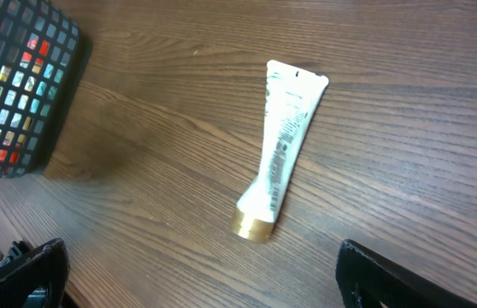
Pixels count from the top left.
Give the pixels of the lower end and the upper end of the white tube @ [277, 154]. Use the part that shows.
[251, 240] and [303, 66]
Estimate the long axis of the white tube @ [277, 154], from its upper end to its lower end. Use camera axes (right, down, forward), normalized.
[-0.29, 0.95, -0.12]
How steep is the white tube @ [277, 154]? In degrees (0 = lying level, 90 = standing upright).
2 degrees
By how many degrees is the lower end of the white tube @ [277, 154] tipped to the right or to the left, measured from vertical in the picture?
17 degrees left
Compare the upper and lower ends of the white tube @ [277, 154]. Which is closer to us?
lower
